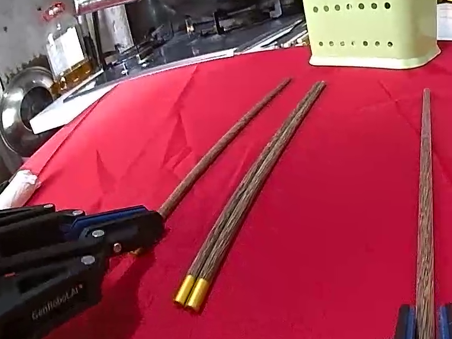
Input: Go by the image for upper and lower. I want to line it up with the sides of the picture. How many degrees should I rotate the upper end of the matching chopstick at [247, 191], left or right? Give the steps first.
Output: Ends: upper [323, 82]; lower [185, 308]
Result: Turn it left by 31 degrees.
